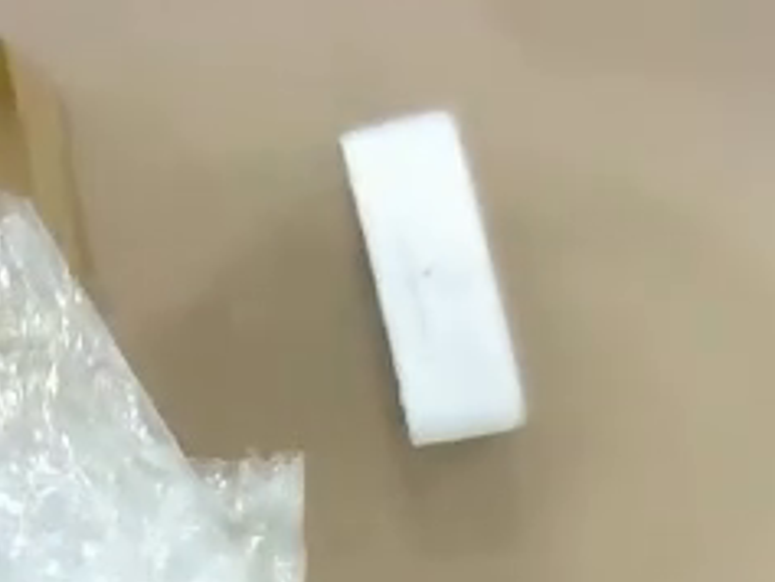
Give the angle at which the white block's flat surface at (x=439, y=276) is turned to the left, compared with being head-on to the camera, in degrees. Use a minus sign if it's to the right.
-5
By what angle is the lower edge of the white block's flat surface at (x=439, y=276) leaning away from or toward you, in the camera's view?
7 degrees toward
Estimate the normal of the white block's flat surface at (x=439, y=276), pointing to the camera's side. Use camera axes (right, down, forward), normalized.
[0.04, -0.12, -0.99]
